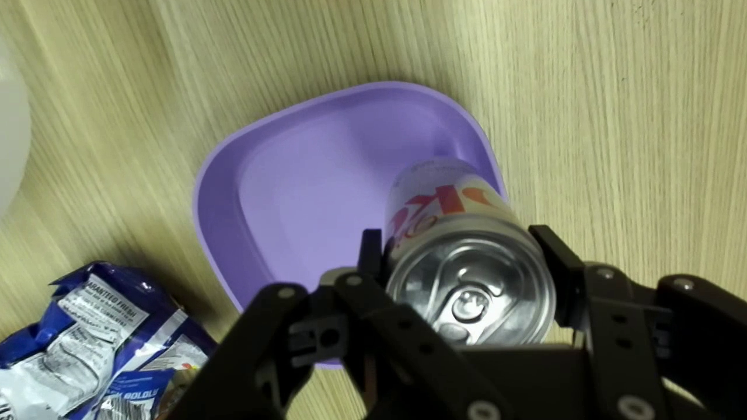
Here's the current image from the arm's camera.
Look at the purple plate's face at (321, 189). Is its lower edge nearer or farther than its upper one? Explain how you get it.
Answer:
Normal (right, down, forward): x=0.00, y=0.43, z=-0.90
Result: farther
